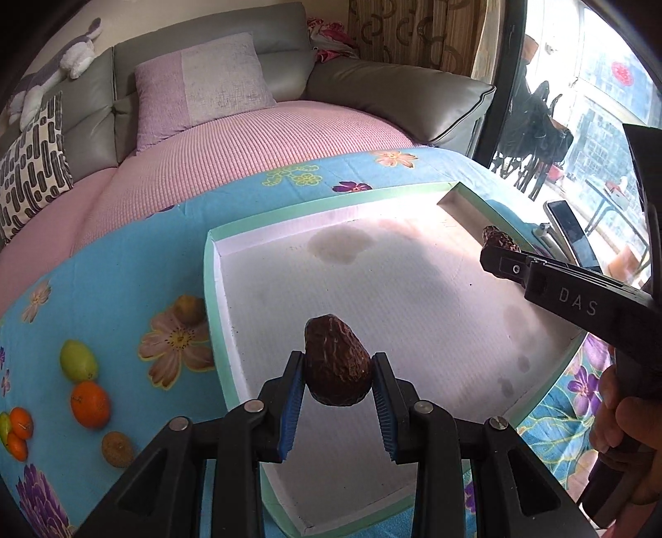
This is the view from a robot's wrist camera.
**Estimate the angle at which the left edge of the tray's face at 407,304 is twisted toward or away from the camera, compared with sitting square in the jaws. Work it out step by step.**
Normal (right, down, forward): x=0.02, y=-0.66, z=-0.75
Line between the fingertips: x=1.00, y=0.01, z=-0.01
Result: Toward by 1°

